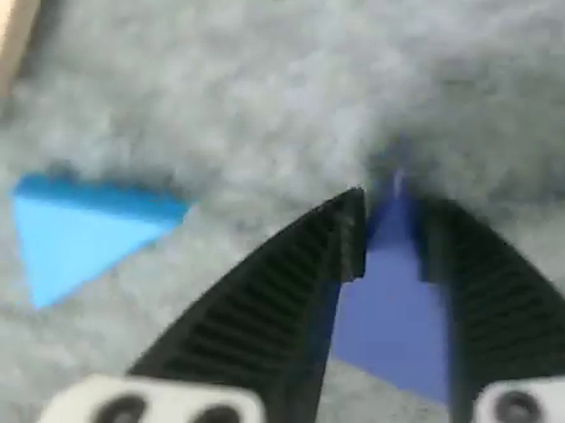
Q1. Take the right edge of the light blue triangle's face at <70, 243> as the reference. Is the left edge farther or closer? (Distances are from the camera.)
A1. Farther

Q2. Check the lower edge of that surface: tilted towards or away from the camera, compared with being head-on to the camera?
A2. Away from the camera

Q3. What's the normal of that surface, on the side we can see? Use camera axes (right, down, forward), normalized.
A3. [-0.23, 0.61, -0.76]

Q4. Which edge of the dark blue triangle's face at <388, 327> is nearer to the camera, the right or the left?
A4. The right edge

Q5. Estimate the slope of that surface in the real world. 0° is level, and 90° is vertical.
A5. 3 degrees

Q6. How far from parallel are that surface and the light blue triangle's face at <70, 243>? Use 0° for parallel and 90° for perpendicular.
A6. 3 degrees

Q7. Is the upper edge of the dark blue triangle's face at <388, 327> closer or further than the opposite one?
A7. Closer

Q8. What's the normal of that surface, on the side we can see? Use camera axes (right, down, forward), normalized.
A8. [-0.28, 0.60, -0.75]

